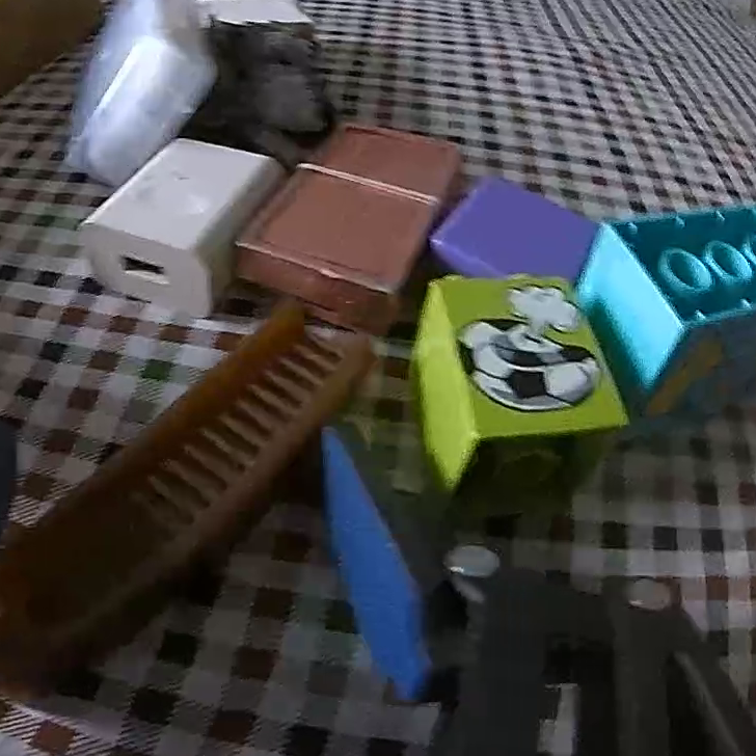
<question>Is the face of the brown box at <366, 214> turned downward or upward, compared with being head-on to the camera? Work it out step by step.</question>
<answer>Normal (right, down, forward): x=0.10, y=-0.63, z=-0.77
Result: Upward</answer>
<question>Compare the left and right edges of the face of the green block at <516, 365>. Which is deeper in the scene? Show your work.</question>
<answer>Normal (right, down, forward): x=0.13, y=-0.62, z=-0.77
Result: The right edge</answer>
